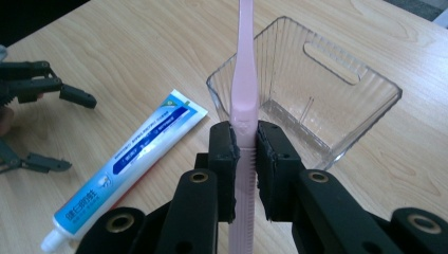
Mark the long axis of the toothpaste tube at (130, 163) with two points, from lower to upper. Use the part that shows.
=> (45, 251) and (192, 97)
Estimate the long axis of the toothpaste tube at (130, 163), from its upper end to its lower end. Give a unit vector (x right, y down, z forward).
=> (-0.57, 0.71, -0.41)
